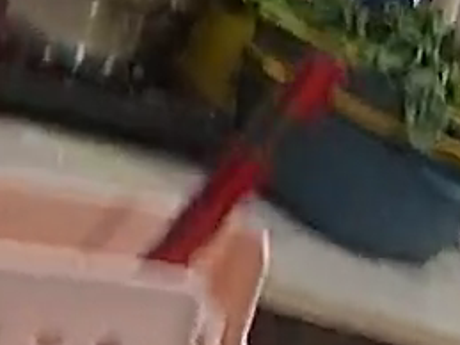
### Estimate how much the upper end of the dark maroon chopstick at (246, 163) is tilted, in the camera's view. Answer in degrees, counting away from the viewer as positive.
2

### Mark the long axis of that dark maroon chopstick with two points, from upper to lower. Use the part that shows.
(334, 57) and (156, 268)

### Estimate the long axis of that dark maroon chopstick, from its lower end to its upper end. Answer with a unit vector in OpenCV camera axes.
x=0.67, y=-0.74, z=0.01

